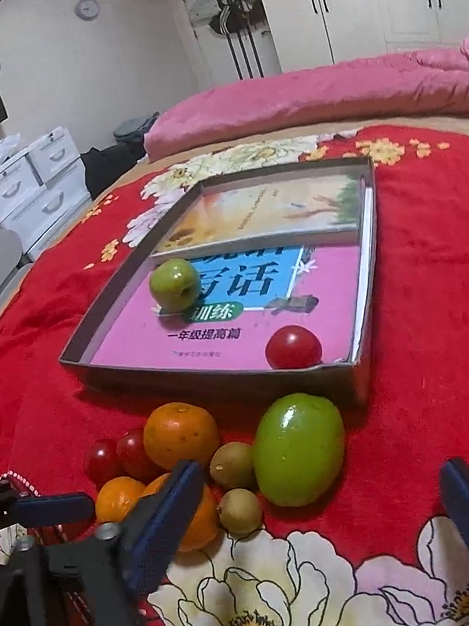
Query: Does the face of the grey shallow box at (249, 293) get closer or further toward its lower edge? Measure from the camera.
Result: closer
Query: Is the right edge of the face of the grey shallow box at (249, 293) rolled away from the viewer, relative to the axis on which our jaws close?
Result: no
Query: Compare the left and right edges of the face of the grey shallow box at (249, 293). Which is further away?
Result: the left edge
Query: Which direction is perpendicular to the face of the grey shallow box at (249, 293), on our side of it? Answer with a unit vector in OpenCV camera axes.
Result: (-0.35, -0.67, -0.65)
